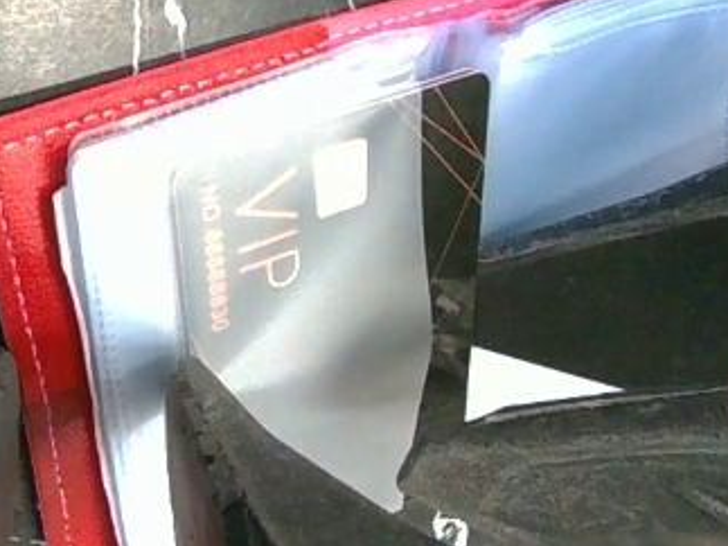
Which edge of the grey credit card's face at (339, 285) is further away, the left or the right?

the right edge

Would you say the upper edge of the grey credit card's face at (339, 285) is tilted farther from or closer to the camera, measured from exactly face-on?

closer

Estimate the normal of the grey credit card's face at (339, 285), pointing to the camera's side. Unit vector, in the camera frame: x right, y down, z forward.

x=0.56, y=0.43, z=-0.71

